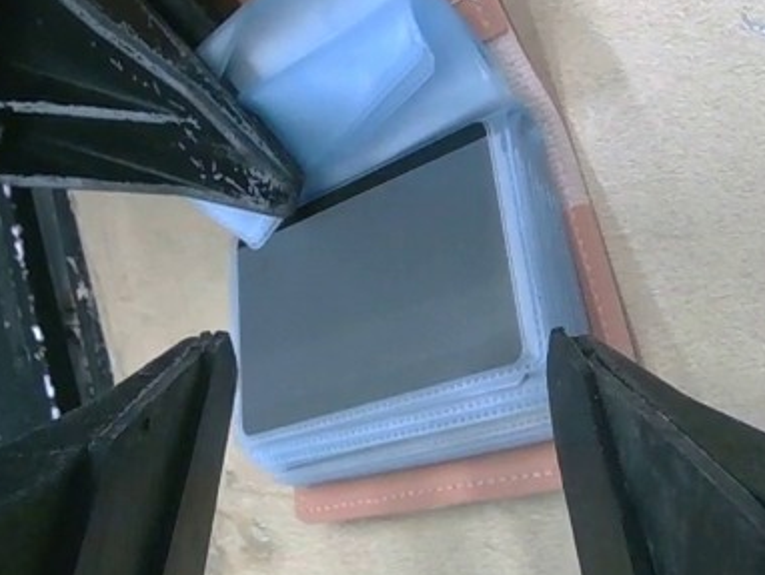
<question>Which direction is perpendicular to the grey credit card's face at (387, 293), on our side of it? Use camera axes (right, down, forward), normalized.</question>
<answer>(-0.65, -0.09, -0.76)</answer>
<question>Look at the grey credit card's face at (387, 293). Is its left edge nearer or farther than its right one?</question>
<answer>farther</answer>
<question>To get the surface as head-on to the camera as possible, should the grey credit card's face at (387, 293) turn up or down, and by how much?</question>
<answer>turn it down by 6°</answer>
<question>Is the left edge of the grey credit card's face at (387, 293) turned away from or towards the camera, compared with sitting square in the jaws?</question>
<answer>away</answer>
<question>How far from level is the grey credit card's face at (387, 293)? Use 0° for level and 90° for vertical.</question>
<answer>11°</answer>
